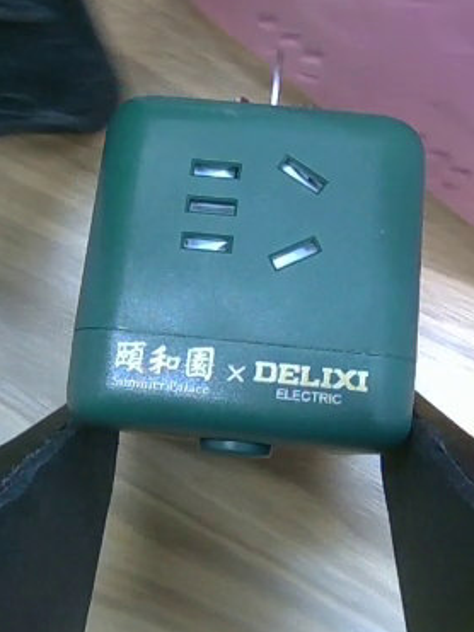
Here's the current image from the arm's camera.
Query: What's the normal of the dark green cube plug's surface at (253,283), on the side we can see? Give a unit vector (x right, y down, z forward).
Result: (-0.02, -0.20, -0.98)
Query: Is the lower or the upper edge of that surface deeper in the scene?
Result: upper
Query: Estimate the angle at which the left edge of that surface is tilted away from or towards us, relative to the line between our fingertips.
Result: towards by 2°
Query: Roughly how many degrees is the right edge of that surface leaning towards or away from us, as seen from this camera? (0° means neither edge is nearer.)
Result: 0°
